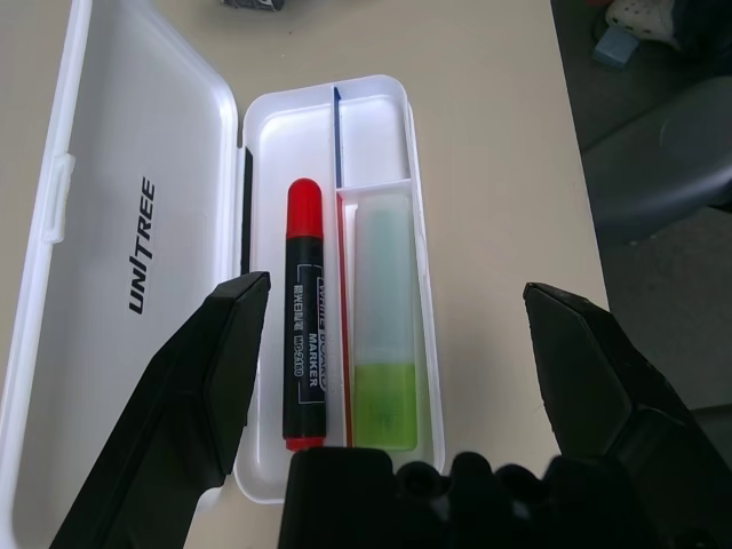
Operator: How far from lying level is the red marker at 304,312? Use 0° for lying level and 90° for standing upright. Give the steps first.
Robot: Ends: upper 303,179; lower 304,450
Axis, lower to upper (right, down, forward): x=-0.05, y=-0.95, z=0.31
Up: x=-0.17, y=-0.29, z=-0.94
Result: 1°
